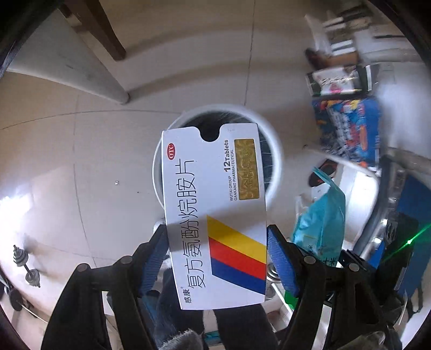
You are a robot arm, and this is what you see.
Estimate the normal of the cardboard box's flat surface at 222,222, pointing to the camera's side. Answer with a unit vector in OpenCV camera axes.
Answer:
x=0.03, y=-0.12, z=-0.99
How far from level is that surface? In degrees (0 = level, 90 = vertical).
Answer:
25 deg
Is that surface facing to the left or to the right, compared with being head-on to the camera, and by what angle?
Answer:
4 deg right
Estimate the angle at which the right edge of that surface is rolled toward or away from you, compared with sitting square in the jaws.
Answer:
1 deg away
